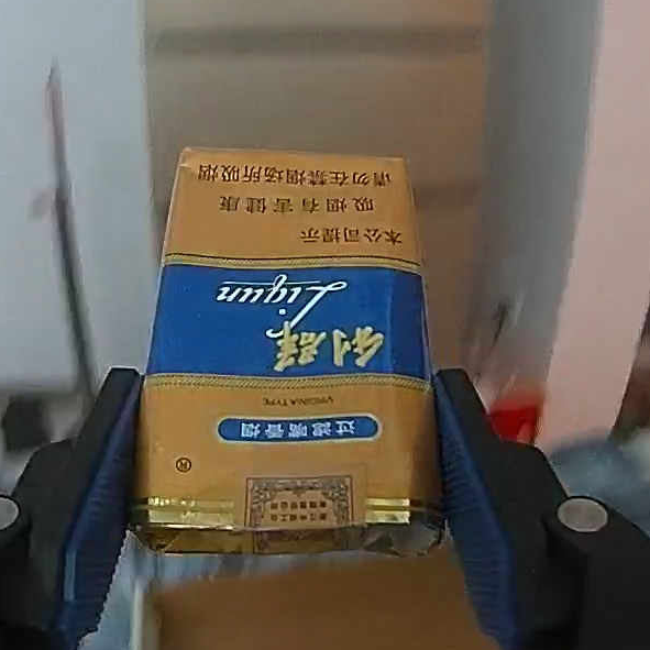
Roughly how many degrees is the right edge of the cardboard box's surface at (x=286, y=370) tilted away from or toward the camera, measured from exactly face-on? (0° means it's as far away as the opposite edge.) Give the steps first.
Normal (right, down, forward): [0.10, -0.54, -0.84]
Result: 4° away

